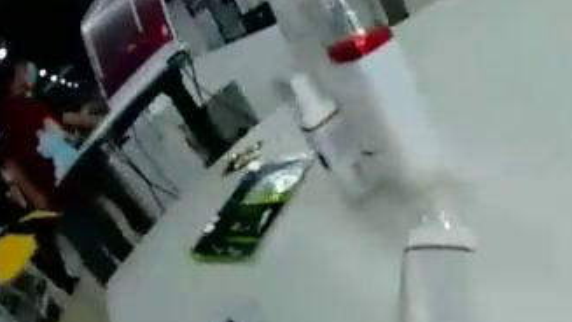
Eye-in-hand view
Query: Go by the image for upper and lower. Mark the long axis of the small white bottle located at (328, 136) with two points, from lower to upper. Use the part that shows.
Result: (364, 195) and (294, 76)
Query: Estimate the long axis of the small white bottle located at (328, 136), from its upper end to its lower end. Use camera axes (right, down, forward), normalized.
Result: (0.54, 0.78, 0.30)
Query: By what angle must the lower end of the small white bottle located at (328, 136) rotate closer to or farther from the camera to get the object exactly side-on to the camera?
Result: Turn it closer to the camera by 19°.
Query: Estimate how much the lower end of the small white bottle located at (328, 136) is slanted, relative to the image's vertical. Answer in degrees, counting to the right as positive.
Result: 30
